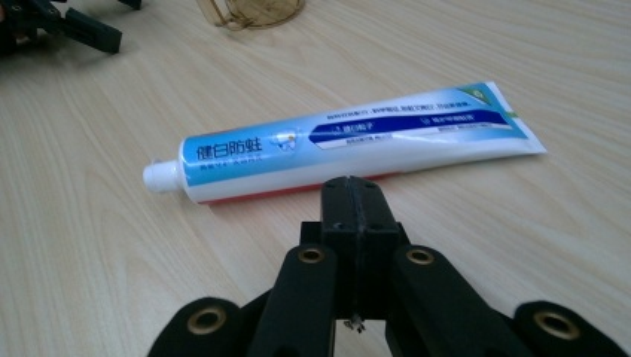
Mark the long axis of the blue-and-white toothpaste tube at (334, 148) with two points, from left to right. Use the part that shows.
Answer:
(144, 183) and (541, 110)
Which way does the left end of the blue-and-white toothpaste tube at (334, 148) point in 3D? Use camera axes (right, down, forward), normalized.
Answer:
x=-0.98, y=0.19, z=-0.08
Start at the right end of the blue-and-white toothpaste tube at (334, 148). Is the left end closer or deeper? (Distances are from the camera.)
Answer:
closer
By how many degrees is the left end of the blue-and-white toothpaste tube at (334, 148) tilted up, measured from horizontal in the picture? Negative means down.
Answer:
-10
